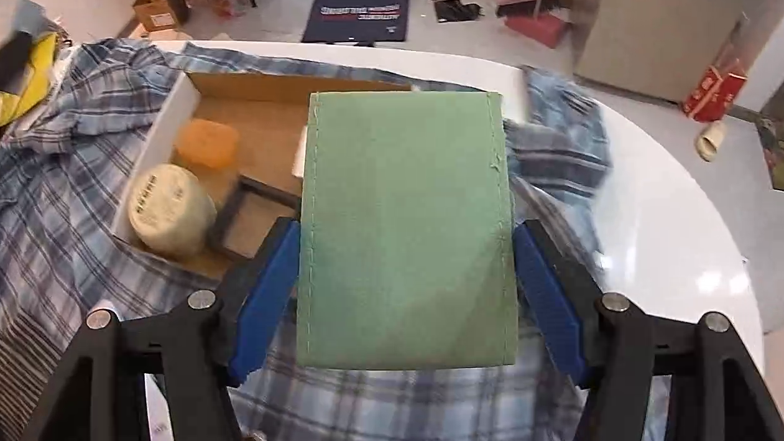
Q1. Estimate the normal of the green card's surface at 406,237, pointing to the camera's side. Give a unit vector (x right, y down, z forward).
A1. (-0.03, -0.16, -0.99)

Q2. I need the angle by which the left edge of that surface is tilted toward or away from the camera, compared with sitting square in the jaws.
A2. 0°

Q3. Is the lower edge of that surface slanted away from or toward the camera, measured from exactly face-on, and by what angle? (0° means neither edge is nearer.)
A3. toward the camera by 7°

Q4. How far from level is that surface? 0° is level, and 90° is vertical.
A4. 13°

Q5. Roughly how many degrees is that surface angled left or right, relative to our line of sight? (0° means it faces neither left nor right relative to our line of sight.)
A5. 0°

